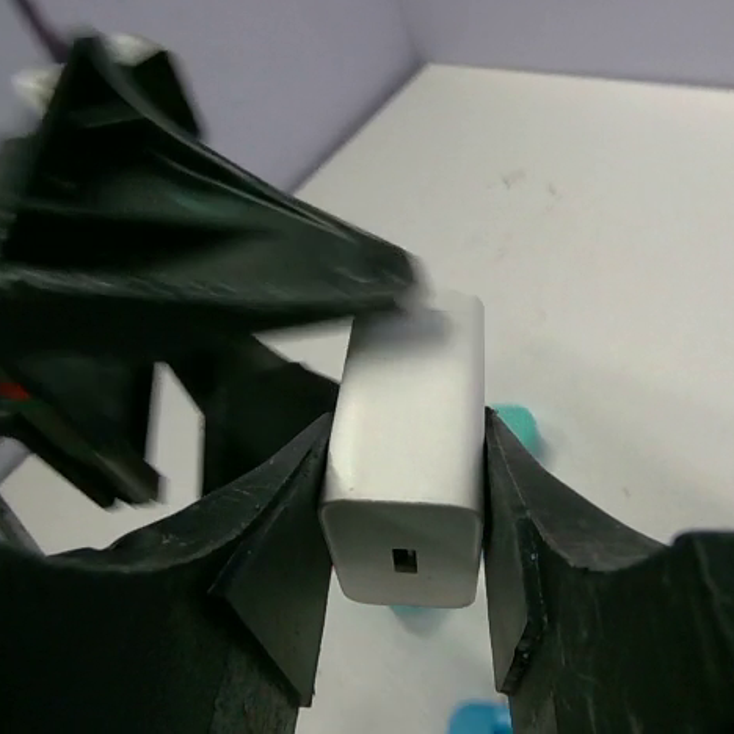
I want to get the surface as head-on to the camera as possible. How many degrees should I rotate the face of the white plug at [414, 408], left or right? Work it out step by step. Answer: Normal (right, down, forward): [-0.06, -0.67, -0.74]
Result: turn it 1° right
